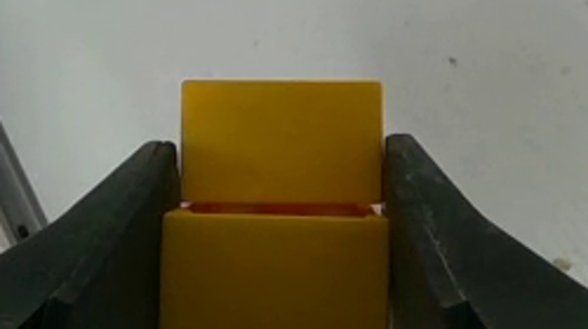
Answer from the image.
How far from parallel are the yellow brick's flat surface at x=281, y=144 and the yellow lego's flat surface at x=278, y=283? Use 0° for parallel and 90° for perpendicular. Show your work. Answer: Normal (right, down, forward): x=-0.03, y=-0.23, z=-0.97
Other normal: x=0.02, y=-0.03, z=-1.00
Result: 12°
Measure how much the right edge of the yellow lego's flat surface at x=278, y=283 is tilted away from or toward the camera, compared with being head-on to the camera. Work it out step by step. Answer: Normal (right, down, forward): x=0.02, y=-0.03, z=-1.00
Result: 0°
